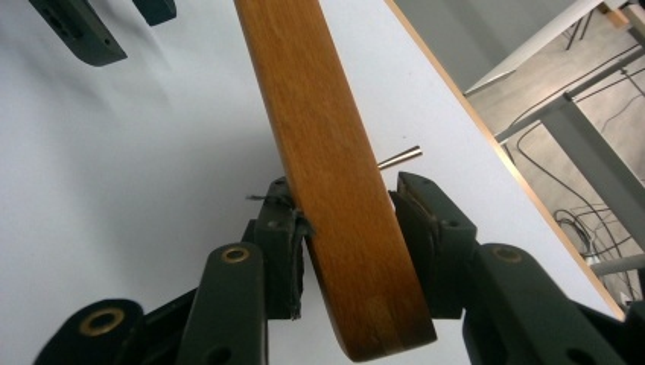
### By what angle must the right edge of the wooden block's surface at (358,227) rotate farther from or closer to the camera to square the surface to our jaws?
Turn it 3 deg closer to the camera.

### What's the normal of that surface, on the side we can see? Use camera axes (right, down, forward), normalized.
(0.06, -0.20, -0.98)

